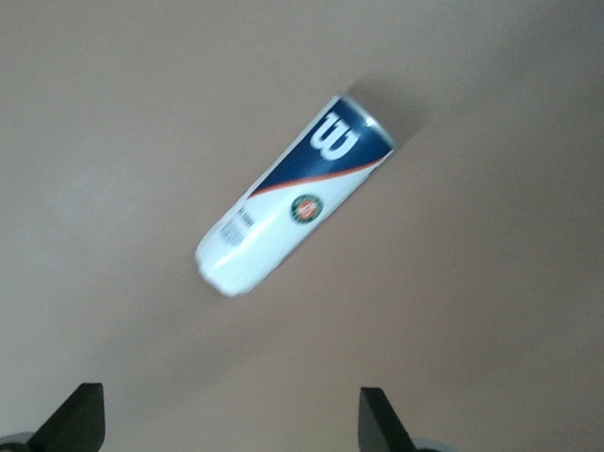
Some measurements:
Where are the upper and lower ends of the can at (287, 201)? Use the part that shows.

(371, 117) and (208, 281)

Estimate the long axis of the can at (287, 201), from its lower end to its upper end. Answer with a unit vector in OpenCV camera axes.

x=0.70, y=-0.68, z=-0.20

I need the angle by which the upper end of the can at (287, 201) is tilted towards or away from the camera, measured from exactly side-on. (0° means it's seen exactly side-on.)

11 degrees towards.

